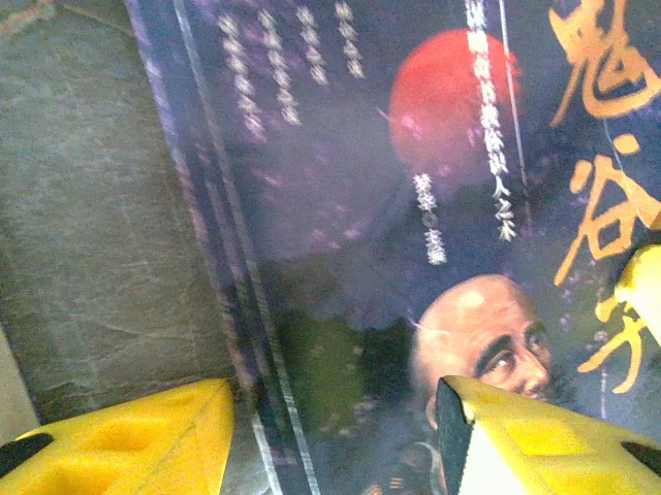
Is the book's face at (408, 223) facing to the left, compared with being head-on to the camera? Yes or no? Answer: No.
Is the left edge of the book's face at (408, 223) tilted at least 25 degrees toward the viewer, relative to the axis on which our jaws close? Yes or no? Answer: No.
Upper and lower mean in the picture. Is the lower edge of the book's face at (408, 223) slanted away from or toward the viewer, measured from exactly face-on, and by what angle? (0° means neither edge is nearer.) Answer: 7 degrees away from the viewer.
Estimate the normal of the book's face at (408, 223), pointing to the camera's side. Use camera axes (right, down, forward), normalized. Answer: (0.27, 0.16, -0.95)
